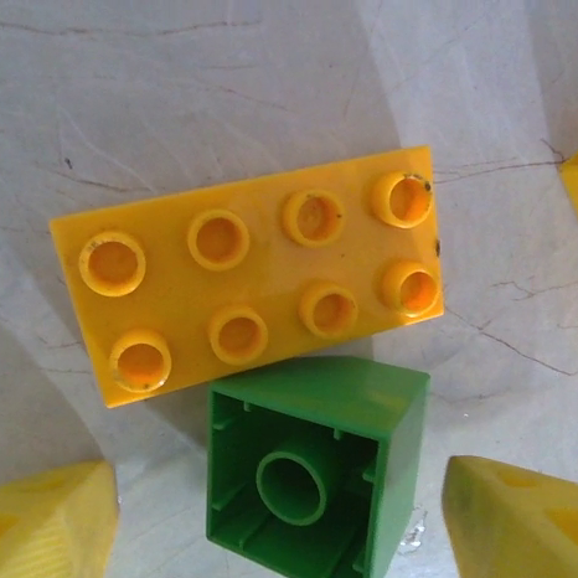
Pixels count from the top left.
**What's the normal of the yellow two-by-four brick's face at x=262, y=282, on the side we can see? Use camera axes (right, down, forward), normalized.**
[0.28, 0.18, -0.94]

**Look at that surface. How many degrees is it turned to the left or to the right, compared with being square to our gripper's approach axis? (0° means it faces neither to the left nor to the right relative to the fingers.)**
To the right by 15°

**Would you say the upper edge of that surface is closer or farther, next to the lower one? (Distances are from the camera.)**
Closer

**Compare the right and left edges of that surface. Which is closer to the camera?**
The left edge

